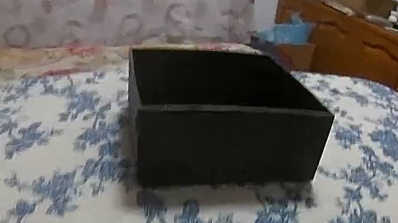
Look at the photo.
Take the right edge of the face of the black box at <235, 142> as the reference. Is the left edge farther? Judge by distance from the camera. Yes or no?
no

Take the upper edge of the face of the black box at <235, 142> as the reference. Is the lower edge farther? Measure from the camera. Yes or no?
yes

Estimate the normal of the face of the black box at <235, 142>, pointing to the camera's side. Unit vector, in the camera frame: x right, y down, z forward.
(0.20, 0.46, -0.86)

